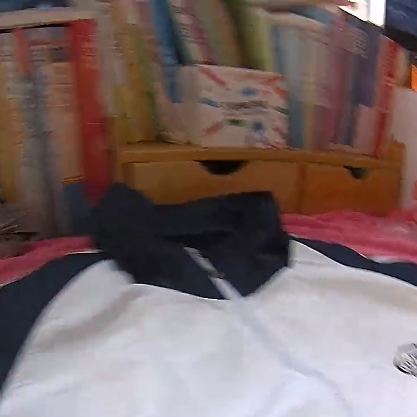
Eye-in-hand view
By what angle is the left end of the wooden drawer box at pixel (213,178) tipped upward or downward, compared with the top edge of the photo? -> 4 deg down
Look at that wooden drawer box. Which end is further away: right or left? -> Right
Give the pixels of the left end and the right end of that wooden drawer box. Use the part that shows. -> (125,187) and (300,176)
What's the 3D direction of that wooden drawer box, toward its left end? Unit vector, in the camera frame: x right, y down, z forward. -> x=-0.84, y=0.11, z=-0.53
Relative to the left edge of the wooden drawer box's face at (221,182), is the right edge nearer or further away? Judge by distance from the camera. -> Further away
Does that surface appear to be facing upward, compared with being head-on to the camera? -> No
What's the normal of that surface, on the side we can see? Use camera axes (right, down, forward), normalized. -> x=0.54, y=0.17, z=-0.82
